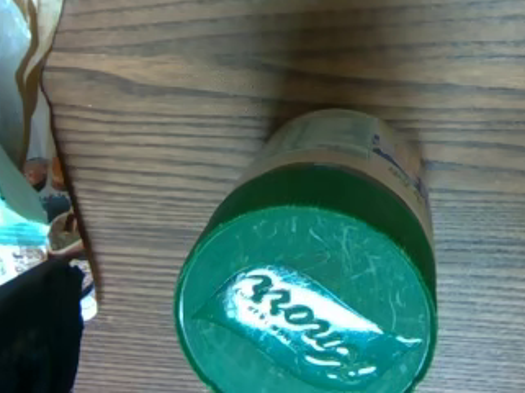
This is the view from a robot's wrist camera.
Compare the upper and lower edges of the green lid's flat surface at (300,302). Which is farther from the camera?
The lower edge.
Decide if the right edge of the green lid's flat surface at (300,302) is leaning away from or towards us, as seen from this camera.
Towards.
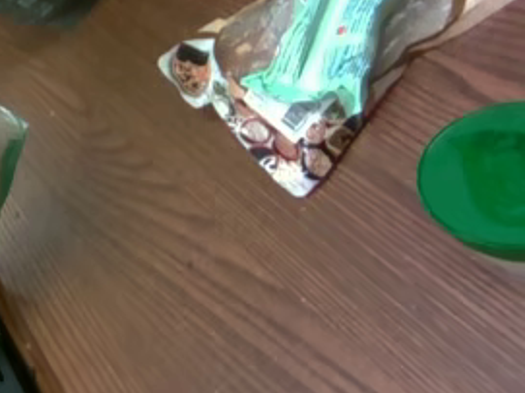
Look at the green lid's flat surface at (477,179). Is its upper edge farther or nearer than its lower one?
Farther.
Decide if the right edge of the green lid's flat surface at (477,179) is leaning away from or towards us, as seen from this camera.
Towards.
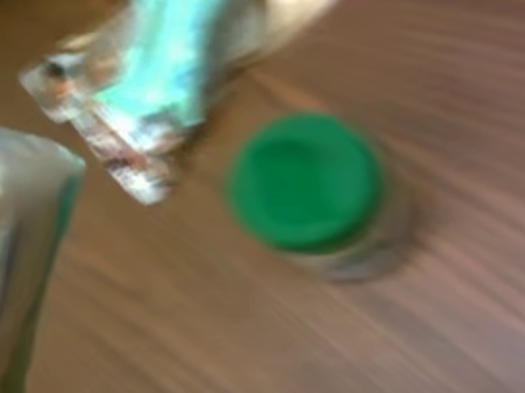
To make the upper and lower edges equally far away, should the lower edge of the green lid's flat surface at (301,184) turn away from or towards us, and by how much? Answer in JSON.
{"turn": "away", "degrees": 18}
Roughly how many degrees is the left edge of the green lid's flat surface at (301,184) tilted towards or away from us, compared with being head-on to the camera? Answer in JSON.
{"direction": "away", "degrees": 19}
